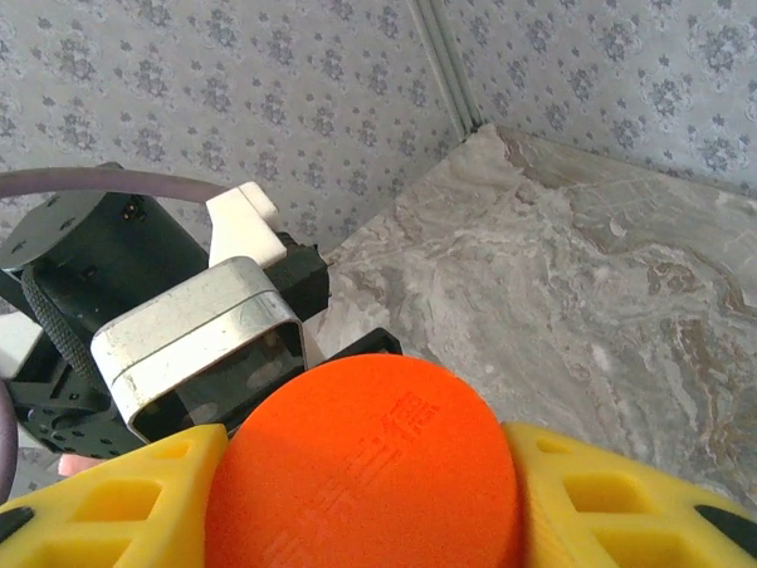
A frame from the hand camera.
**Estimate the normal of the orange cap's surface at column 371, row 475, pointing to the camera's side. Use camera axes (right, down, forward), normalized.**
[-0.08, -0.72, -0.69]

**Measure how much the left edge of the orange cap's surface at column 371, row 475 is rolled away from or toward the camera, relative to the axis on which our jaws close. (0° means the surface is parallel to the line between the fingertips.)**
5° away from the camera

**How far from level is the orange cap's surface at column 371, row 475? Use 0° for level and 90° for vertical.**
20°

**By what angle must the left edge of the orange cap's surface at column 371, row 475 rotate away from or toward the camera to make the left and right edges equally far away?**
Turn it 5° toward the camera

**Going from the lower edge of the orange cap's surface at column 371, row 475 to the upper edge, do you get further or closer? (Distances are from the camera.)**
Further

